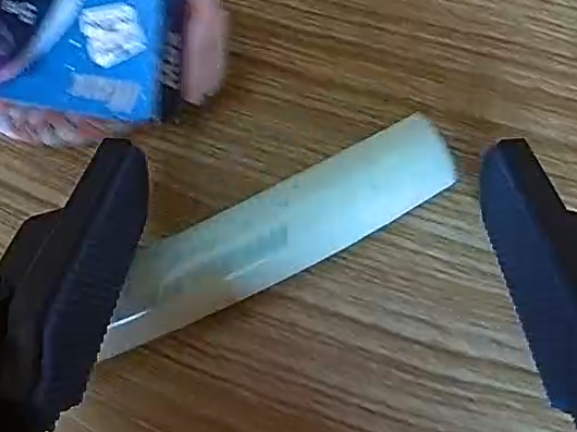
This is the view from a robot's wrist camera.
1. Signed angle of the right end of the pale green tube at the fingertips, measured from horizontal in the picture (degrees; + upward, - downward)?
28
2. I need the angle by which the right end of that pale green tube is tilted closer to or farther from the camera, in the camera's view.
Closer by 3 deg
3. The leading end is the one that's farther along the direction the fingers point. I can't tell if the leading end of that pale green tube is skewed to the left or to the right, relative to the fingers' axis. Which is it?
Right
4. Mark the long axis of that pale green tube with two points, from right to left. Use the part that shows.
[443, 140] and [84, 328]
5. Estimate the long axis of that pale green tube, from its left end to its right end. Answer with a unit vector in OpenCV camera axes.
x=0.88, y=-0.48, z=0.00
